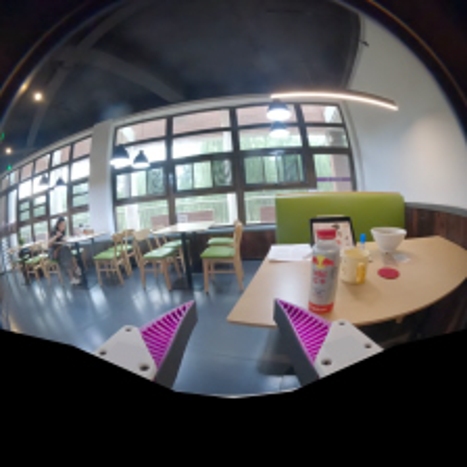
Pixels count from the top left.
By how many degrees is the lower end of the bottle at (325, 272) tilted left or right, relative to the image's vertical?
5 deg left
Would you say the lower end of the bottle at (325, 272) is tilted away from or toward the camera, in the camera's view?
away from the camera
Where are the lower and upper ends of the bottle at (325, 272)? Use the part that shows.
(320, 313) and (327, 230)
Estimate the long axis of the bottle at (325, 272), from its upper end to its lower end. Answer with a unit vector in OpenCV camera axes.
x=0.03, y=1.00, z=0.07
